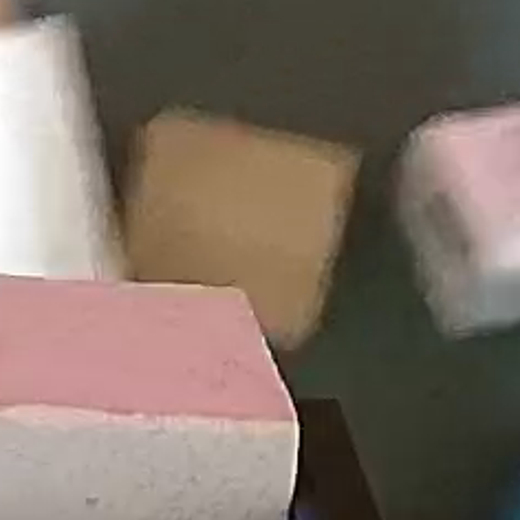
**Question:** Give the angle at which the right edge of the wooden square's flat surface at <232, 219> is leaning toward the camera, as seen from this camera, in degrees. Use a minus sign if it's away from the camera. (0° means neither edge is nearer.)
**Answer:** 1

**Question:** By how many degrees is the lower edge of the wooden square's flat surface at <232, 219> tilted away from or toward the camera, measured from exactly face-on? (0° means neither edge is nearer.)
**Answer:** away by 5 degrees

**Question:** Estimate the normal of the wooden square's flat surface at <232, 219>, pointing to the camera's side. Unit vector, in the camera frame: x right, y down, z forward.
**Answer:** x=0.00, y=0.12, z=-0.99

